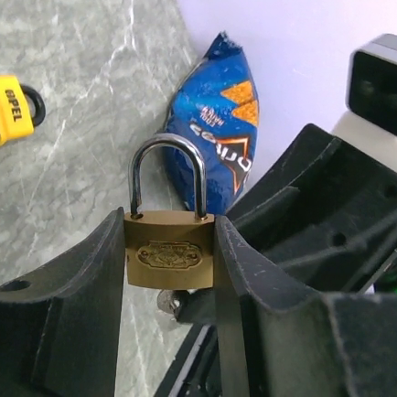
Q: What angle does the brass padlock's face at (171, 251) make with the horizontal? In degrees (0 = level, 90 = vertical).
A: 69°
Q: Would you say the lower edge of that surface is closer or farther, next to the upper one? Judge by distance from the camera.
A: farther
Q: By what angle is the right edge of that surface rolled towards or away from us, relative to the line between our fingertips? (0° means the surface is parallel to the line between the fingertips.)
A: 2° towards us
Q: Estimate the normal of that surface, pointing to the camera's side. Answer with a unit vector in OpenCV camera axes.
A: x=-0.02, y=0.37, z=-0.93
